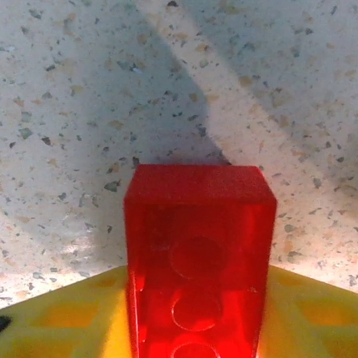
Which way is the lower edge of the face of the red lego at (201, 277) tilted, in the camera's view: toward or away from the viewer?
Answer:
away
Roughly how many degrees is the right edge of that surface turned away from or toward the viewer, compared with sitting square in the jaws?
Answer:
2° away
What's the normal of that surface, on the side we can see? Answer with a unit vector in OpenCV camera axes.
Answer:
x=0.00, y=0.37, z=-0.93
